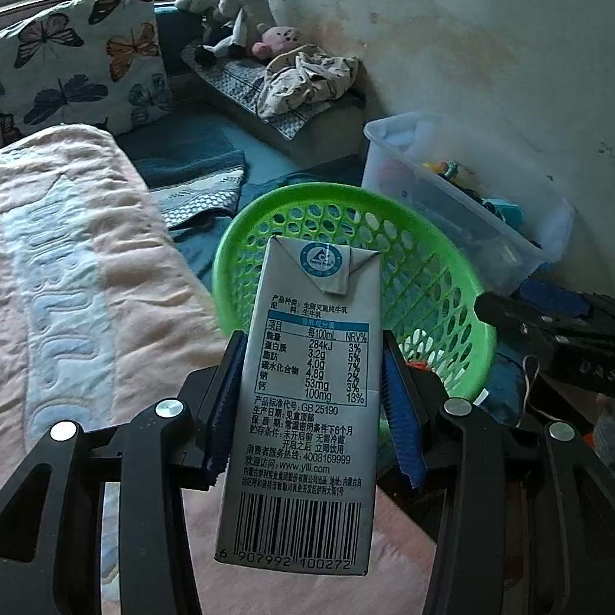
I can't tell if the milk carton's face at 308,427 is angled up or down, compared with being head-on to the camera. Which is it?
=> up
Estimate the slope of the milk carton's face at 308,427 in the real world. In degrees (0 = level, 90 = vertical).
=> 10°
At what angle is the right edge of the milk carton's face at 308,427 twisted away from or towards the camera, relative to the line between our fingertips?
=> 4° away
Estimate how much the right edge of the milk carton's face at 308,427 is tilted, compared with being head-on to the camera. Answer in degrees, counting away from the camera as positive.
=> 5
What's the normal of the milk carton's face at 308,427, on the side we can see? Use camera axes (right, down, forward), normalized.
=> (0.08, -0.45, -0.89)
